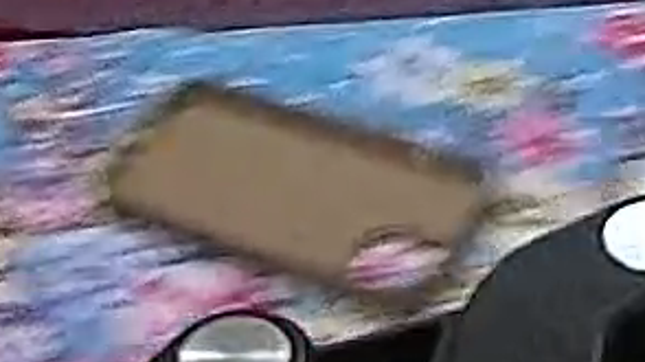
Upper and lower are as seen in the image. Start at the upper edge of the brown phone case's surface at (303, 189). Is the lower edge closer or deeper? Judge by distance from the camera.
closer
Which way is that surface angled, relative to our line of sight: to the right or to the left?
left
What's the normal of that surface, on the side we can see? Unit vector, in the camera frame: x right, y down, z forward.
x=-0.21, y=-0.70, z=-0.68
